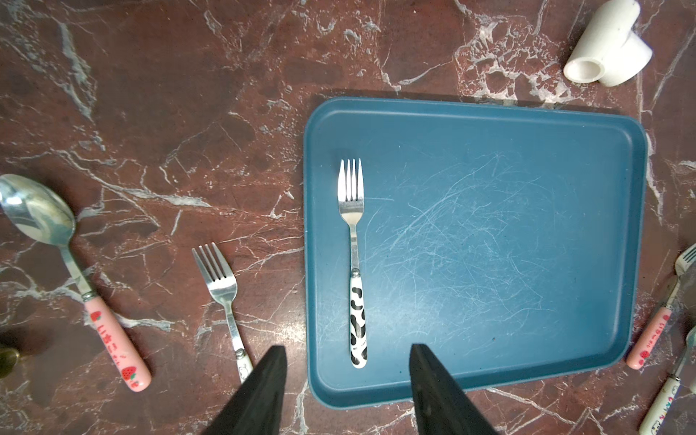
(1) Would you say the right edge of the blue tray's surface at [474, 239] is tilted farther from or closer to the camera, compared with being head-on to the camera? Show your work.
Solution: Normal (right, down, forward): (0.18, 0.08, -0.98)
Result: Farther
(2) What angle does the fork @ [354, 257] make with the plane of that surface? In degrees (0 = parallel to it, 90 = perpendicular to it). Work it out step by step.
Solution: Ends: lower [359, 368]; upper [349, 159]
Axis, upper to lower (right, down, forward): (0.05, 1.00, 0.01)
Other normal: (0.18, 0.08, -0.98)
Result: 5 degrees
